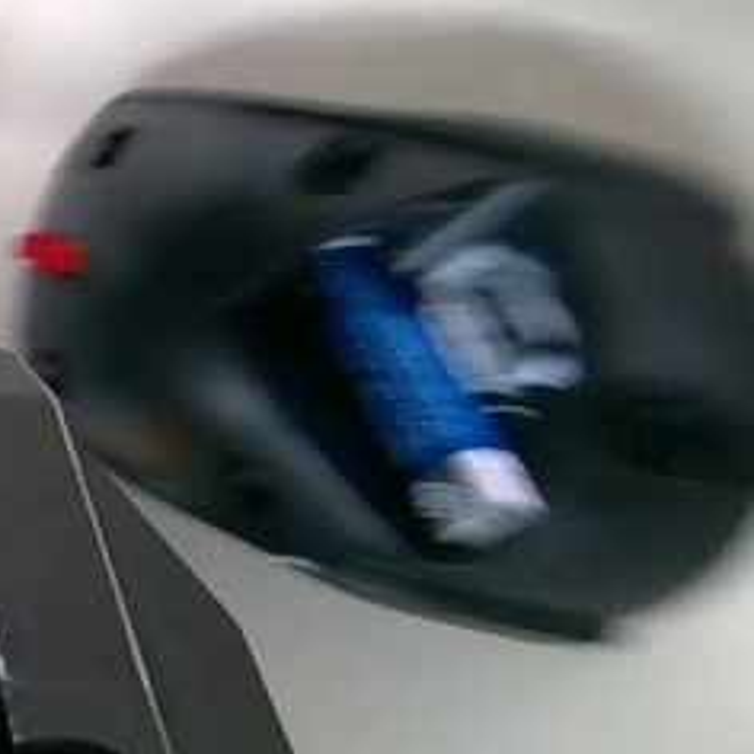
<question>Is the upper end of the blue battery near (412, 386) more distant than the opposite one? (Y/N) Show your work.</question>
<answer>Ends: upper (327, 244); lower (504, 538)
Axis, lower to upper (right, down, forward): x=-0.45, y=-0.86, z=0.25
Result: Y</answer>
